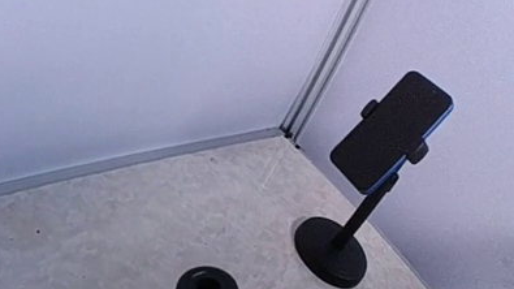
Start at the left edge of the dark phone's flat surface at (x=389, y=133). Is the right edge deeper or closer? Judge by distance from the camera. Closer.
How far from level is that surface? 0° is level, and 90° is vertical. 61°.
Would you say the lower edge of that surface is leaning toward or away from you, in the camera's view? Toward me.
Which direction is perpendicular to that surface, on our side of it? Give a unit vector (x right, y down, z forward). (-0.51, -0.45, -0.74)
